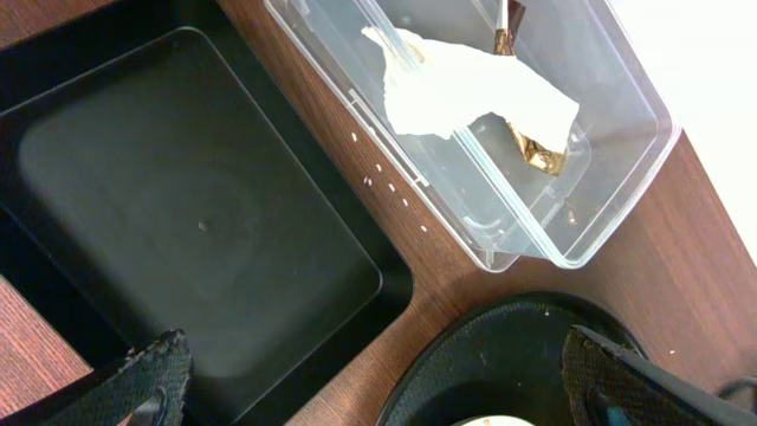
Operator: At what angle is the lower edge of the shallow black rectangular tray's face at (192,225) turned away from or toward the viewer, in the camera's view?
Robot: 2° toward the viewer
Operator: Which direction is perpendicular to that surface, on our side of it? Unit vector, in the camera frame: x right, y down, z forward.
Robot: x=0.36, y=-0.07, z=-0.93
